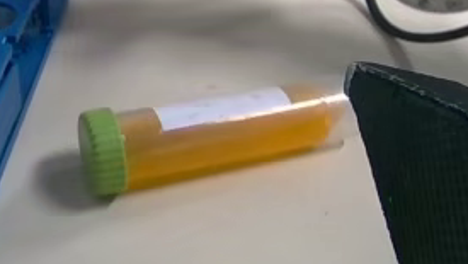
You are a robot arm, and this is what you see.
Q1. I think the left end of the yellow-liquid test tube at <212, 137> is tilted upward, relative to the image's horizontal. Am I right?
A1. No

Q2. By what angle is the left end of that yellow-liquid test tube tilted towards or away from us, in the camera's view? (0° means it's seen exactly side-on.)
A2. Towards by 24 degrees

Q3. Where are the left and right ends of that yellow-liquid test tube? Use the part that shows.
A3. <82, 162> and <350, 110>

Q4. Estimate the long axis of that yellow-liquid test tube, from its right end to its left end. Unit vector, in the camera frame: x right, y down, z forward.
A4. [-0.89, 0.19, -0.42]

